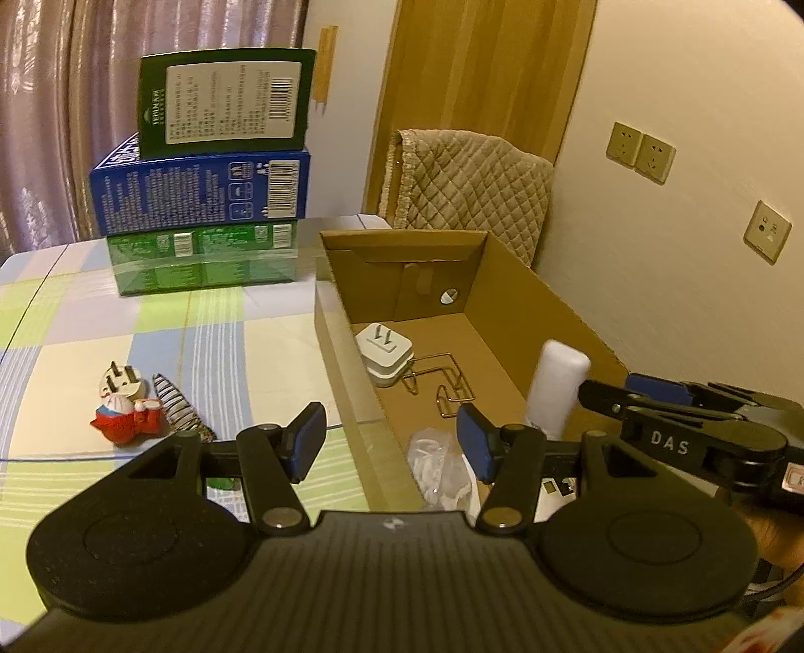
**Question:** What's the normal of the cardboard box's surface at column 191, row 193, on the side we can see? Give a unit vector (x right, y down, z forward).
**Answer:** [0.35, 0.65, -0.67]

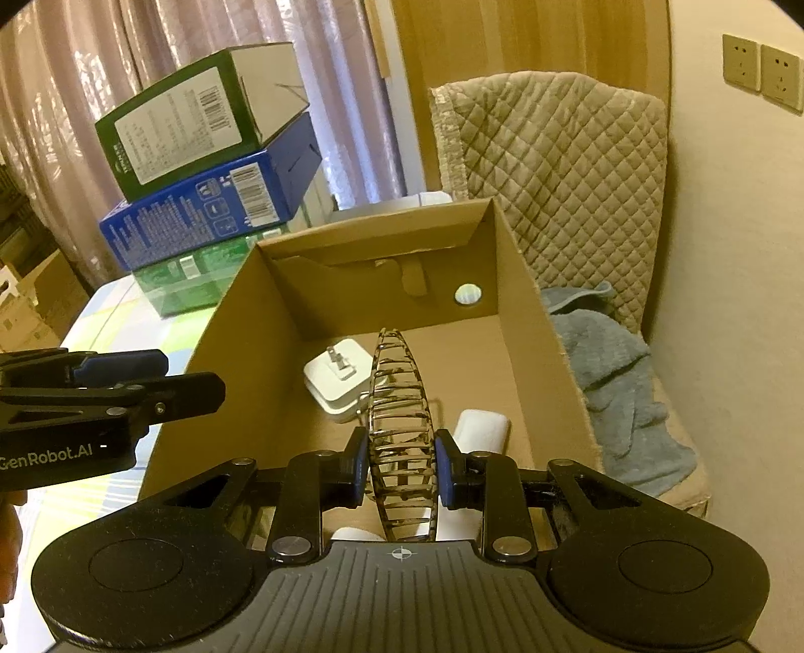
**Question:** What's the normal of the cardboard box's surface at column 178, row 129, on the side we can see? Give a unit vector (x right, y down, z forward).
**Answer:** [0.02, 0.69, -0.72]

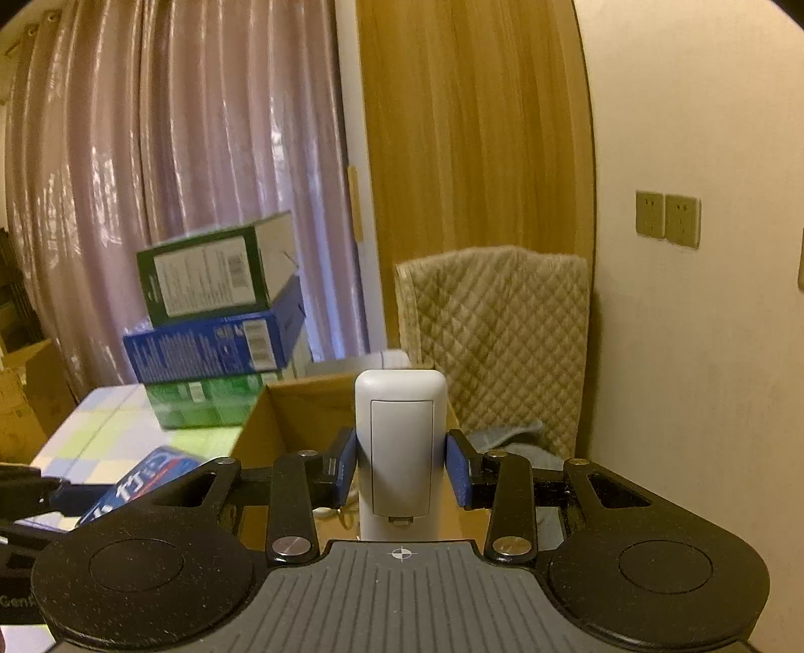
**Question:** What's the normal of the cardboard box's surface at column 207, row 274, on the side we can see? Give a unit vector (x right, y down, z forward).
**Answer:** [0.10, 0.37, -0.92]

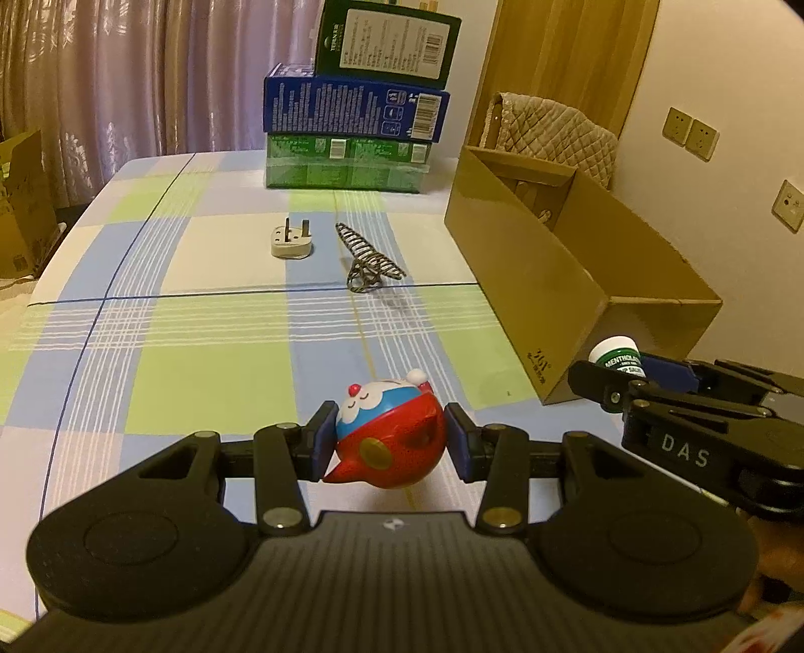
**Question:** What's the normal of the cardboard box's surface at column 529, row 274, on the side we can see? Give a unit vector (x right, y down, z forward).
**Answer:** [-0.97, 0.06, -0.25]

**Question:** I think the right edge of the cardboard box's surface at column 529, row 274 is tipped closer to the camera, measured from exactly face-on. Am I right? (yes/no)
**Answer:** yes

